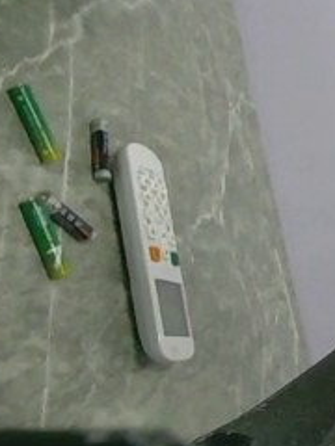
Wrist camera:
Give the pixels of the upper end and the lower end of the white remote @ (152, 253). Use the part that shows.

(133, 143) and (171, 363)

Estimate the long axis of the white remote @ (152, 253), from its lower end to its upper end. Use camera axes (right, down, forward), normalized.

x=-0.16, y=-0.96, z=0.22

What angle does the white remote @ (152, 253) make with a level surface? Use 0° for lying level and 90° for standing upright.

1 degree

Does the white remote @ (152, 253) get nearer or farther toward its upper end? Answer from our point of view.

farther

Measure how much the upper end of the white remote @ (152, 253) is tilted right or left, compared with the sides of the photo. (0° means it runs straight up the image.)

10 degrees left

